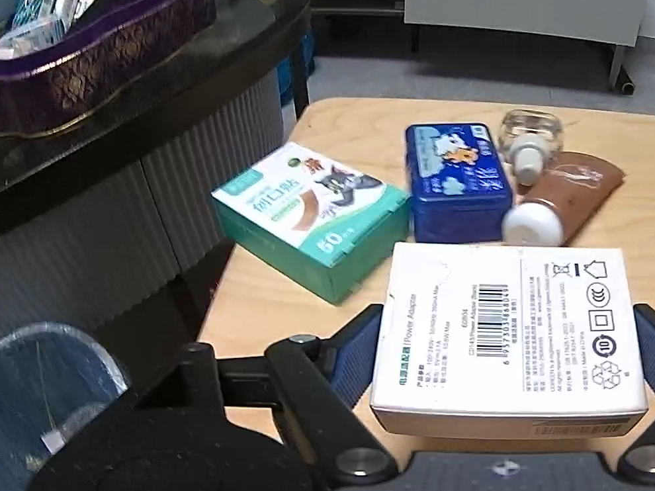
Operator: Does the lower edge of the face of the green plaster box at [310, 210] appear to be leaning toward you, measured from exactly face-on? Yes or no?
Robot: yes
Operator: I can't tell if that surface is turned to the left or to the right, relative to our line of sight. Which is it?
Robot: to the left
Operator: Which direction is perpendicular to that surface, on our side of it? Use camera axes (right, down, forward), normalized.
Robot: (-0.13, -0.72, -0.68)
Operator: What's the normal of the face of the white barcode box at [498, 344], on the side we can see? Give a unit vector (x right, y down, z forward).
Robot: (-0.23, -0.63, -0.74)
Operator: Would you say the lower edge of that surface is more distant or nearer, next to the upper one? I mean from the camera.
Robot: nearer
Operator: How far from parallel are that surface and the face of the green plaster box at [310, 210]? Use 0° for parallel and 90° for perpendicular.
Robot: 9°
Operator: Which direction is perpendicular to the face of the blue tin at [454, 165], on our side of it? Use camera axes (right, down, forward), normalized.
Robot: (-0.13, -0.74, -0.66)
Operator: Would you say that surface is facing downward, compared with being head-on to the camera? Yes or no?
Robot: no
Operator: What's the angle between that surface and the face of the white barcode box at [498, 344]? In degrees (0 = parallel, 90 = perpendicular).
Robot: 10°
